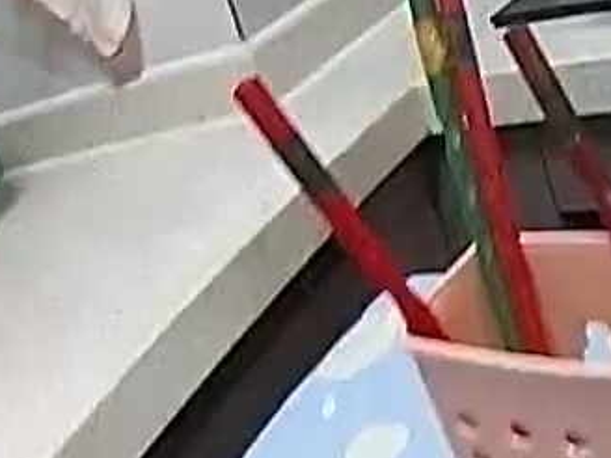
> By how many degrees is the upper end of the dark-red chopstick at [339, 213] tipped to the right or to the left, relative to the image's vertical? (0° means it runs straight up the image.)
Left by 37 degrees
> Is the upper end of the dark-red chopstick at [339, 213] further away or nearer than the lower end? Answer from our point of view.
Nearer
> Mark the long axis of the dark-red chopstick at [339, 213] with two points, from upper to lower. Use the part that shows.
[241, 78] and [441, 346]
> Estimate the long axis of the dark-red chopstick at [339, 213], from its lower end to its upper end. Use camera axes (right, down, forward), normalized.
(-0.61, -0.78, -0.15)
